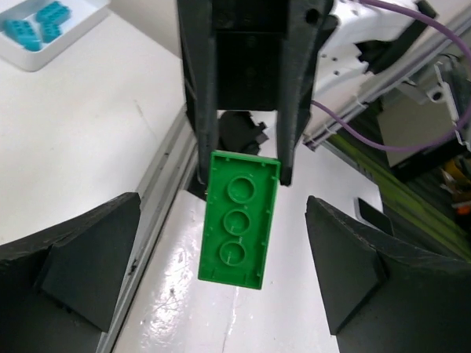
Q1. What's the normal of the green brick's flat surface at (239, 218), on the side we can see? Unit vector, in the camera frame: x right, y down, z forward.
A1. [-0.06, 0.21, -0.98]

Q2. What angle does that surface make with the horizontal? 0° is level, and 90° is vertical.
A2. 59°

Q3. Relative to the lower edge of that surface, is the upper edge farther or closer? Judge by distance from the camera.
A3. closer

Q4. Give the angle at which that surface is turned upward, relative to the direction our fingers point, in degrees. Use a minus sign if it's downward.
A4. 40

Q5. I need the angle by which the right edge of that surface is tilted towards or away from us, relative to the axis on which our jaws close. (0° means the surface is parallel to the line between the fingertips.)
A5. 3° towards

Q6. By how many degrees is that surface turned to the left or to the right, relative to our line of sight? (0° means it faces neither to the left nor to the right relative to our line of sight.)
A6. 3° left

